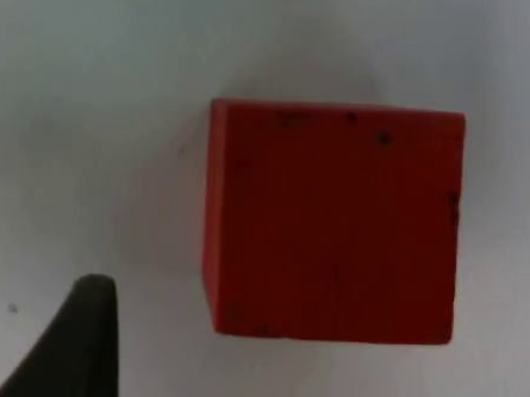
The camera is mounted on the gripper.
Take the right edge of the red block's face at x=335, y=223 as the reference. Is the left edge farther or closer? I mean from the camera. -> closer
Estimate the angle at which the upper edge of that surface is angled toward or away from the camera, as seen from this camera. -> toward by 7°
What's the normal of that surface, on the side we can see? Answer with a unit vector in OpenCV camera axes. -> (0.14, 0.08, -0.99)
